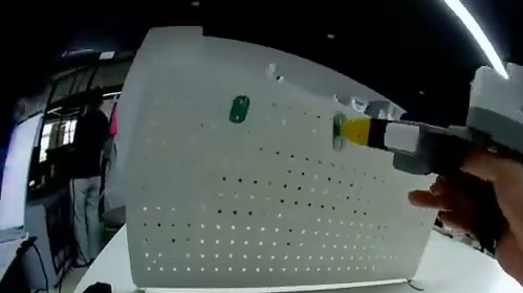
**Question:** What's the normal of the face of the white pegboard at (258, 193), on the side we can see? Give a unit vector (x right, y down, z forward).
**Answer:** (0.19, -0.02, -0.98)

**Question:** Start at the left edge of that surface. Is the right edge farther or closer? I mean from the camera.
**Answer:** farther

